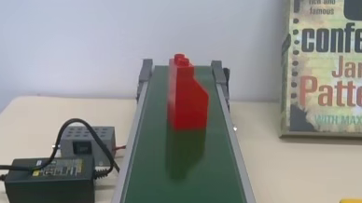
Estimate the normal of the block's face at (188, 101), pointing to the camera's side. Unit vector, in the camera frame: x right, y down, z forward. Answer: (0.19, 0.37, -0.91)
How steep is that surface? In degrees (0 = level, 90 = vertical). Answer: 87 deg.
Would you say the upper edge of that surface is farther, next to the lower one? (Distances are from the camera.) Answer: No.
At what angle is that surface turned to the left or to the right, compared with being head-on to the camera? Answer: Right by 13 deg.
